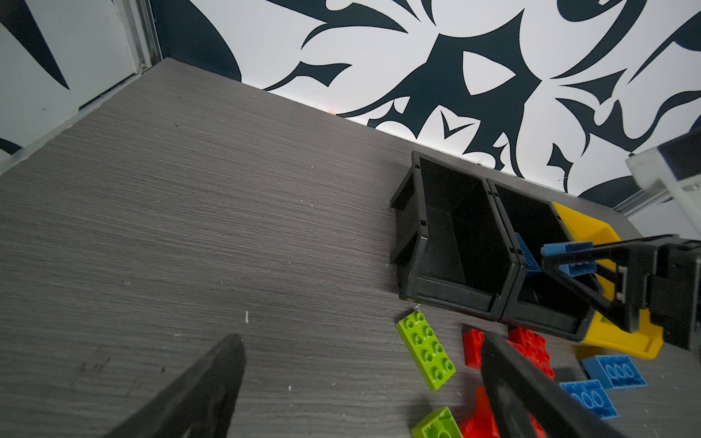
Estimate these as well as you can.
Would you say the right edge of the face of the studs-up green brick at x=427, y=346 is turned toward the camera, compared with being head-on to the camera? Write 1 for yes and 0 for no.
0

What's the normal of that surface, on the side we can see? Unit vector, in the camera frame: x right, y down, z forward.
[0.17, -0.59, -0.79]

